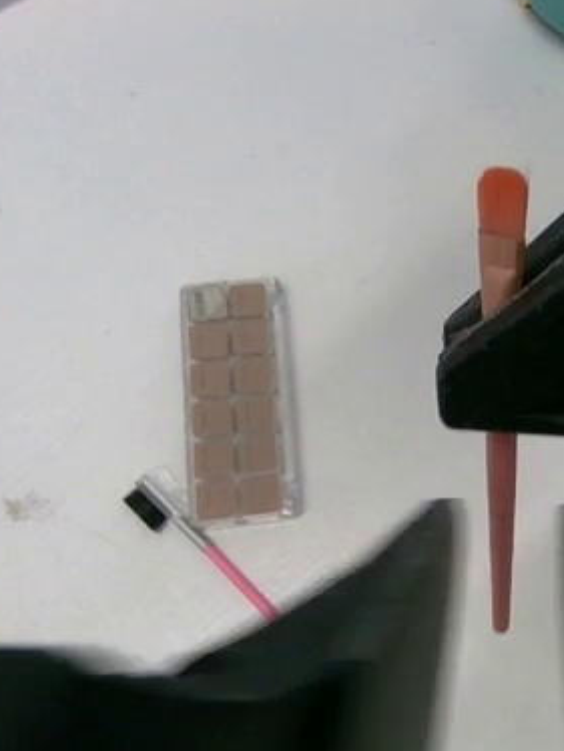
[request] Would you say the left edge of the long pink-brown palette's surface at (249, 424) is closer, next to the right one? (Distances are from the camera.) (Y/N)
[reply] N
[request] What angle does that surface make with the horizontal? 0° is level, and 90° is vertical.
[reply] 1°.
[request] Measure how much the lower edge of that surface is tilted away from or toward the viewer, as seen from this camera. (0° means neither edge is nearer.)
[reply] Toward by 17°.
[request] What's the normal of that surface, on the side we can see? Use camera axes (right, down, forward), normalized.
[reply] x=-0.14, y=-0.35, z=-0.93
